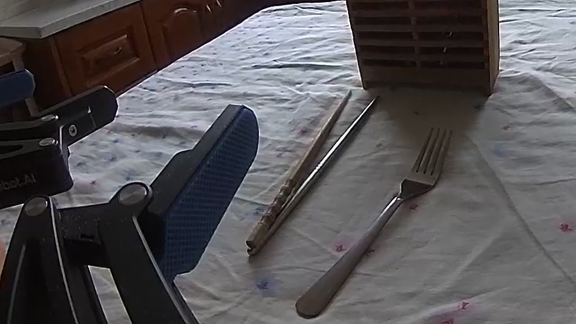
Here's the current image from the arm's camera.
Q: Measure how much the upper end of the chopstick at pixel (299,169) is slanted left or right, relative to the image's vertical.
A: right by 32°
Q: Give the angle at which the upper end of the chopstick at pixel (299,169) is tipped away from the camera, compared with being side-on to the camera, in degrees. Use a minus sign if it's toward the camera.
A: 49
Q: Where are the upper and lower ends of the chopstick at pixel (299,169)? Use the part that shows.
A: (350,89) and (250,248)
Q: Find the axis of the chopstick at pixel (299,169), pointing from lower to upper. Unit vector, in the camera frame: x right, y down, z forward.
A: x=0.40, y=-0.58, z=0.71
